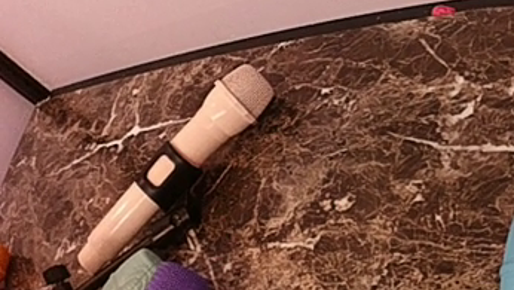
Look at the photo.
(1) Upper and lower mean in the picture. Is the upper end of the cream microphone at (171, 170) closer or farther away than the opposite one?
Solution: Closer.
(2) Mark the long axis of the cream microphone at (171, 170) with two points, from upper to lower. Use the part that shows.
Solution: (262, 76) and (85, 270)
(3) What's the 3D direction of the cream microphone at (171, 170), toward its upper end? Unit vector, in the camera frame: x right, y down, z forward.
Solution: (0.71, -0.70, -0.08)
